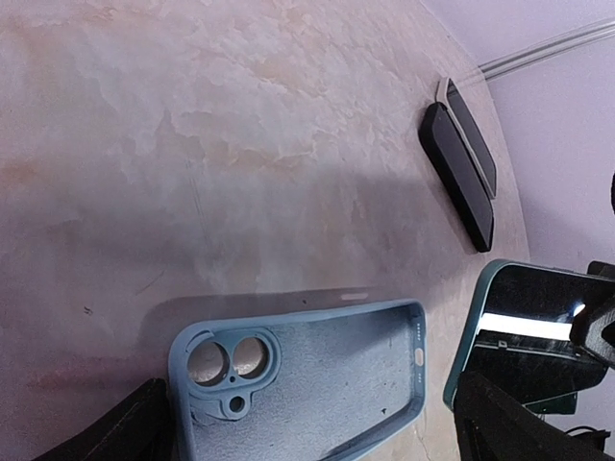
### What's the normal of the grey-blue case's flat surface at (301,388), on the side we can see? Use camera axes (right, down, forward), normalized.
x=0.67, y=-0.18, z=-0.72

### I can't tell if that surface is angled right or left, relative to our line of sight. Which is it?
Right

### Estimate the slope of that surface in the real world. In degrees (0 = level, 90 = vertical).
1°

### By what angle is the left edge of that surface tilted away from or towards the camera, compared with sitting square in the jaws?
43° towards the camera

